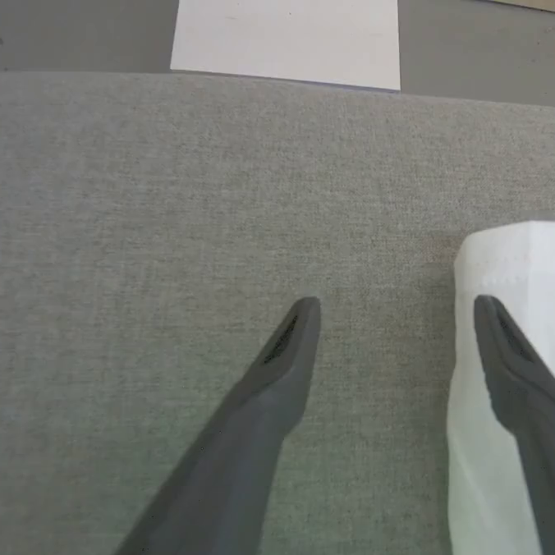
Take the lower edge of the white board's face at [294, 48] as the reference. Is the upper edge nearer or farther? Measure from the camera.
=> farther
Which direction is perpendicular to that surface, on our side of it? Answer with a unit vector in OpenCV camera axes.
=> [-0.07, -0.10, -0.99]
